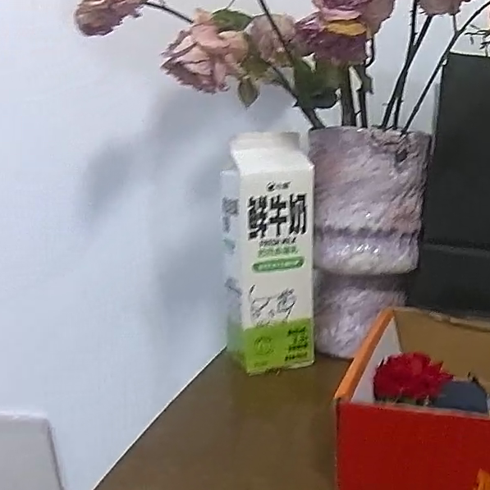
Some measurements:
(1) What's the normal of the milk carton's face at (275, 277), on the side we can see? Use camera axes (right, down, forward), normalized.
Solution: [0.28, 0.13, -0.95]
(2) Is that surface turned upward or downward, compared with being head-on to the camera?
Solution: down
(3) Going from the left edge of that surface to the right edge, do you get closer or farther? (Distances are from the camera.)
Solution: farther
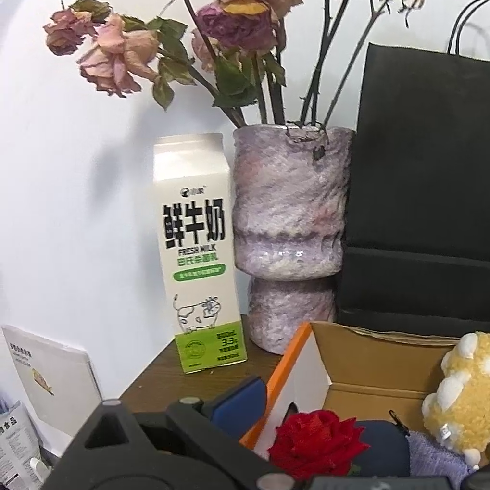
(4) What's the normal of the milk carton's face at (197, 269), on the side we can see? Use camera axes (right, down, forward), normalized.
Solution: [0.22, 0.23, -0.95]
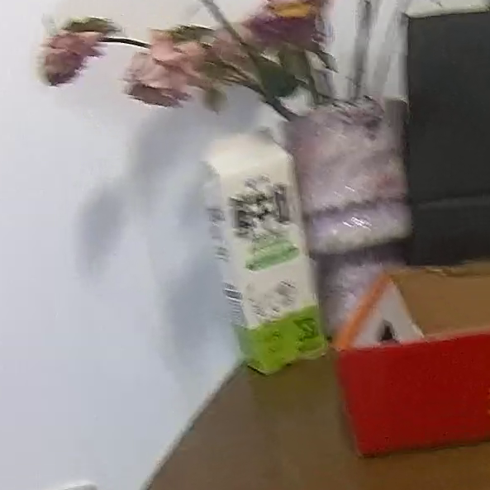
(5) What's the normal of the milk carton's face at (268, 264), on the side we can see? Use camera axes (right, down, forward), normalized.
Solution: [0.27, 0.01, -0.96]
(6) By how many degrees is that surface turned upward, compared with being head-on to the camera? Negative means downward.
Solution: -2
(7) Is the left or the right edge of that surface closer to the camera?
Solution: left
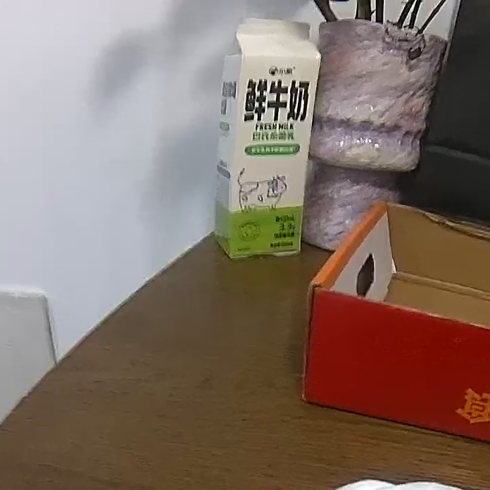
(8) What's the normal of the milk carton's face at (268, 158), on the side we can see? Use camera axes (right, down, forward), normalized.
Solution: [0.27, 0.30, -0.91]
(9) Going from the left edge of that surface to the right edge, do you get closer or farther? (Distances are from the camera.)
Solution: farther
